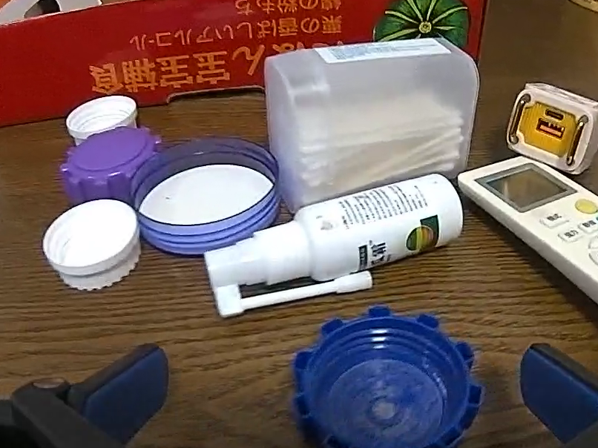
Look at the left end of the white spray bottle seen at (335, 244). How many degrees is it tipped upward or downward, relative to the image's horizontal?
Downward by 21°.
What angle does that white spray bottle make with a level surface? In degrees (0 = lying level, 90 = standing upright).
9°.
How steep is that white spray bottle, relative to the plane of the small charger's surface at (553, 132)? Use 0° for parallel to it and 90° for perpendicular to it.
48°.
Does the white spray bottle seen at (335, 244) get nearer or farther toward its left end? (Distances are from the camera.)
Nearer.
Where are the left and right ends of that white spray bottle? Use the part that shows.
(211, 290) and (459, 196)
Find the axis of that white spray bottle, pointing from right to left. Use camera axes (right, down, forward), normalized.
[-0.93, 0.35, -0.09]
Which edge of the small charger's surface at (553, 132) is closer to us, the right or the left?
The right edge.
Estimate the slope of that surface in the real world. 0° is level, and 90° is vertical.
68°.
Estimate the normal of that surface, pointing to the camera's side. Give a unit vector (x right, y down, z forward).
[-0.66, 0.18, -0.73]
